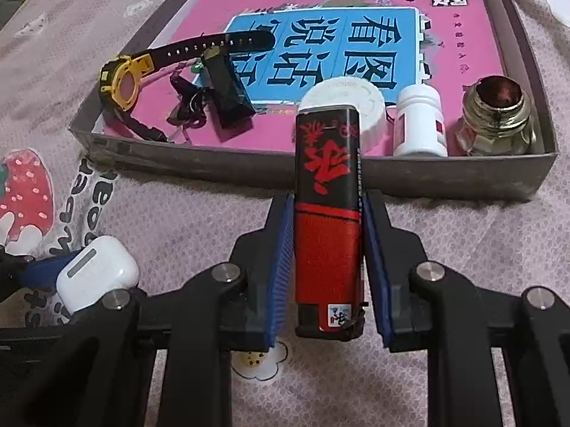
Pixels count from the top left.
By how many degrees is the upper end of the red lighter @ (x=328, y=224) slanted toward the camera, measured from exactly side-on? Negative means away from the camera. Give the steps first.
Ends: upper (x=327, y=106); lower (x=330, y=341)
Axis, lower to upper (right, down, forward): [0.01, -1.00, 0.09]
Result: -4
